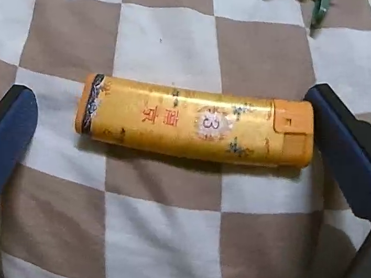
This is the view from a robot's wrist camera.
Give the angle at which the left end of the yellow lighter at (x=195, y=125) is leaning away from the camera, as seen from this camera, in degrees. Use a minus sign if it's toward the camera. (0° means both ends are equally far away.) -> -3
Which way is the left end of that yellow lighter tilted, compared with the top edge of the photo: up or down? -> Up.
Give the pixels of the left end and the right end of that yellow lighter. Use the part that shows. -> (x=79, y=100) and (x=314, y=139)
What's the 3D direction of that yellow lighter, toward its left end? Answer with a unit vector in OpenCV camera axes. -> (-0.98, -0.18, -0.02)
